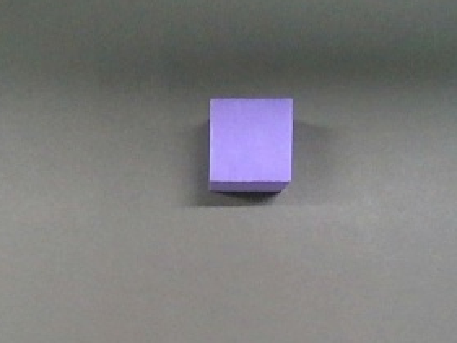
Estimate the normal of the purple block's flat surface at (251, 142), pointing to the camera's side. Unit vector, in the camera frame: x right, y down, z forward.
(0.00, -0.19, -0.98)
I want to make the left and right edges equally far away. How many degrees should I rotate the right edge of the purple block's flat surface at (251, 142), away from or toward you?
turn it toward me by 2 degrees
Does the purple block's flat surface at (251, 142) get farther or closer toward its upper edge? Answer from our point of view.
farther
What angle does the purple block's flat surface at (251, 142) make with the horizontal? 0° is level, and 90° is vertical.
3 degrees
